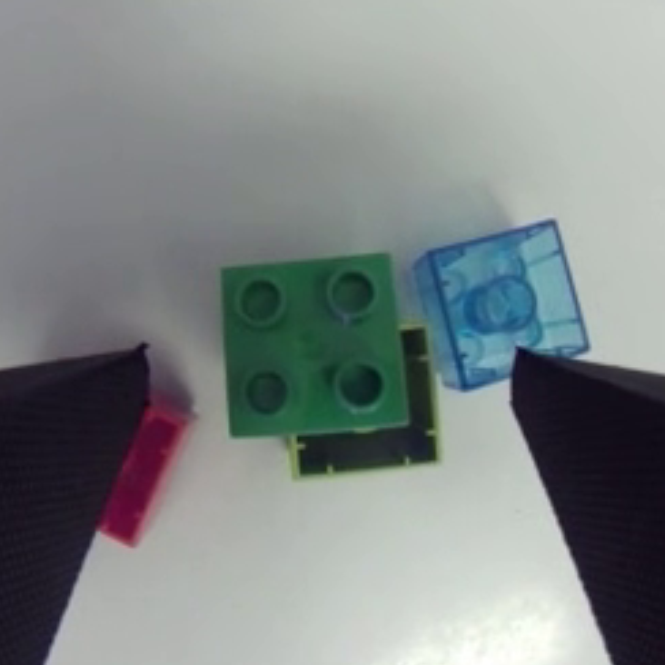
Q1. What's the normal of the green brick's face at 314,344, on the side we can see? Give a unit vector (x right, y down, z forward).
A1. [-0.05, -0.15, -0.99]

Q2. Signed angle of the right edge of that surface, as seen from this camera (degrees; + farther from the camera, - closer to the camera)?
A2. -4

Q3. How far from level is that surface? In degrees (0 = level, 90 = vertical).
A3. 9 degrees

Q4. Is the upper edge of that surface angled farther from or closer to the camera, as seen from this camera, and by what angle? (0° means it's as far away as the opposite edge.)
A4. farther by 8 degrees

